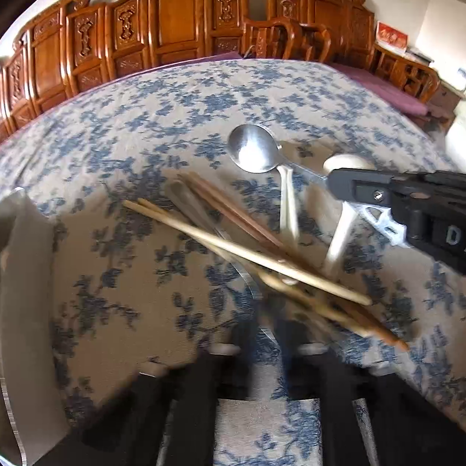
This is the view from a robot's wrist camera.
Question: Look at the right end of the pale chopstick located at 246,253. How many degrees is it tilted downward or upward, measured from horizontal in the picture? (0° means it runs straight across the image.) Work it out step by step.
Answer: Ends: right 371,303; left 123,201
Result: down by 22°

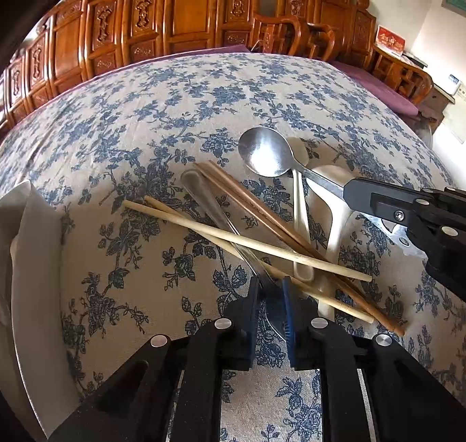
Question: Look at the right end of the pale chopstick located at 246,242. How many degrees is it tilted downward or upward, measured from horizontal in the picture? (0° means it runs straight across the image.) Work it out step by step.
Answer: Ends: right 371,278; left 123,201
Result: down by 17°

